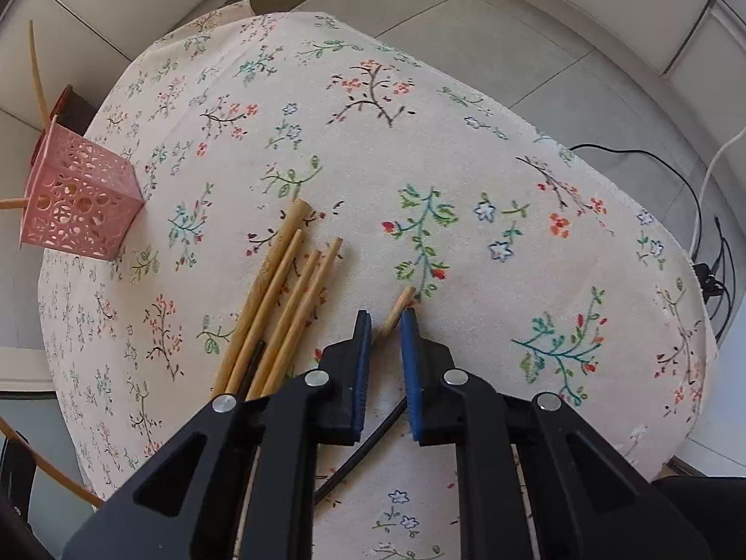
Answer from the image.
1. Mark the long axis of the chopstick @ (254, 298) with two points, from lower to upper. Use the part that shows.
(215, 398) and (303, 200)
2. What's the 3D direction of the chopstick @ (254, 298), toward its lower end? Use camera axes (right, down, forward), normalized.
[-0.45, 0.89, 0.02]
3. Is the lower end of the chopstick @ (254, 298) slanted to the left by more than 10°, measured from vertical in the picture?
yes
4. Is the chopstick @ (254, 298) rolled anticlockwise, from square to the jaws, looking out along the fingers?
no
